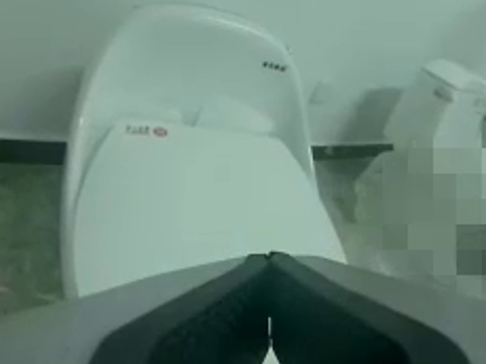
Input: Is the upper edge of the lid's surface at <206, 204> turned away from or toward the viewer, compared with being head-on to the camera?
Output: Away from the viewer.
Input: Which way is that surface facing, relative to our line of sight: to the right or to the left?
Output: To the right.
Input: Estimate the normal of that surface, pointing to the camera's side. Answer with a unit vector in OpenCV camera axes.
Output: (0.36, -0.57, -0.74)
